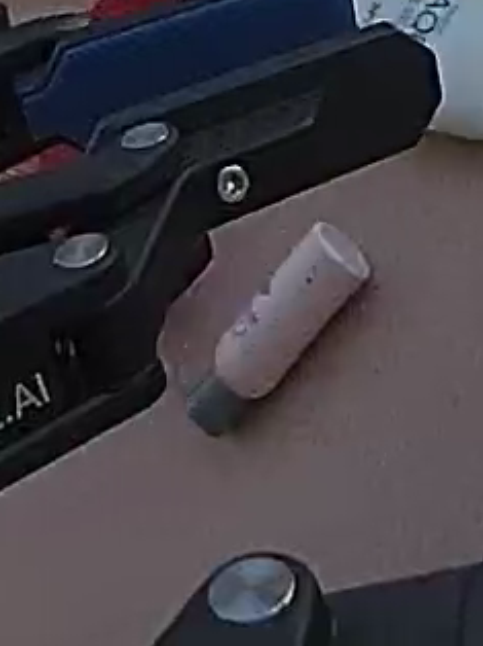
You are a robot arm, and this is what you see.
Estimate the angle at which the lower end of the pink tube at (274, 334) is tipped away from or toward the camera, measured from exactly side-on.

26° away from the camera.

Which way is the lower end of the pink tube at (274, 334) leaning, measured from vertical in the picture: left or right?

Left.

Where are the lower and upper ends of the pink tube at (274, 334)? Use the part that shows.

(199, 427) and (351, 242)

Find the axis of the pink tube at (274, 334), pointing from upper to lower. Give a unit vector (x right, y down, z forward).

x=-0.60, y=0.67, z=0.45

